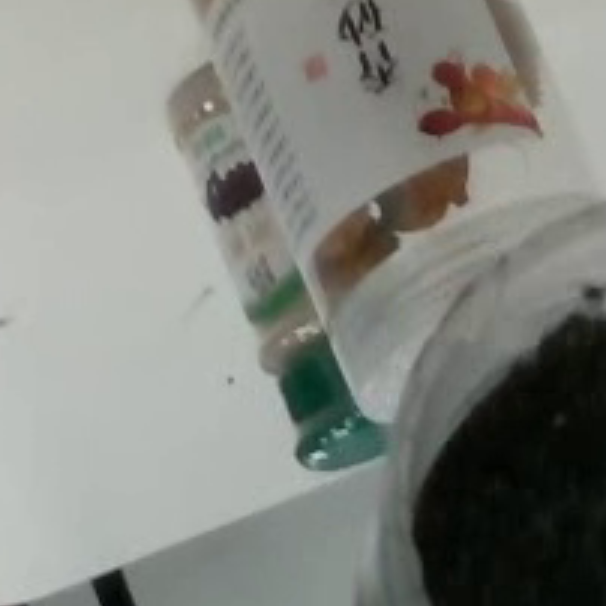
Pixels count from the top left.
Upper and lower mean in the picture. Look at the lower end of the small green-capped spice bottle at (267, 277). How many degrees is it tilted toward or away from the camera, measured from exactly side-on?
21 deg toward
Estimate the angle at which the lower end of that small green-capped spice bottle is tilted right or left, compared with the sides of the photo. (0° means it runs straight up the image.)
22 deg right
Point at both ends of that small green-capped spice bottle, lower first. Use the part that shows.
(345, 469) and (183, 75)
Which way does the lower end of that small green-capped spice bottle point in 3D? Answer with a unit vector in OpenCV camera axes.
(0.36, 0.87, -0.34)
